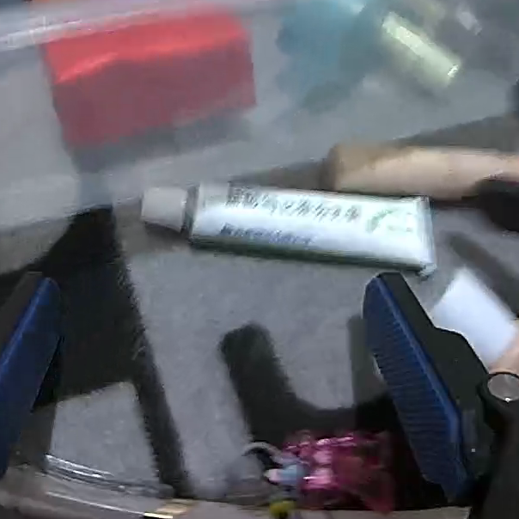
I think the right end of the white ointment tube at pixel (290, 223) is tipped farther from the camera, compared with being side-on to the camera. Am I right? Yes
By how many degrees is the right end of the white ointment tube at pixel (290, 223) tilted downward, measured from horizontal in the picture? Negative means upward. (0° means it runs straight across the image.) 6
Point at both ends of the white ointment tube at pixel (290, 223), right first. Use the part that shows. (438, 236) and (141, 206)
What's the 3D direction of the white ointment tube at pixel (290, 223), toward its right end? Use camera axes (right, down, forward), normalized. [0.97, 0.09, 0.22]
